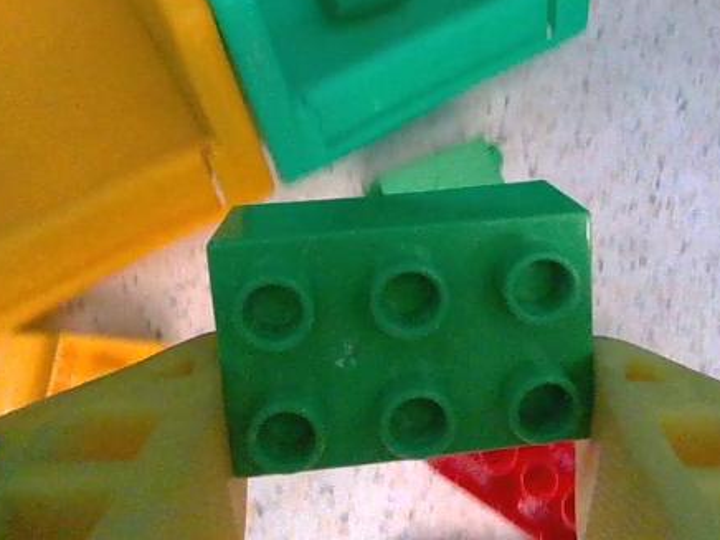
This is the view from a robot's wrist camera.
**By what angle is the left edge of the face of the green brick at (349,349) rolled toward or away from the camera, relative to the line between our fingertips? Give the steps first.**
Normal (right, down, forward): (0.01, 0.28, -0.96)
Line between the fingertips: (1.00, 0.01, -0.08)
Result: 5 degrees toward

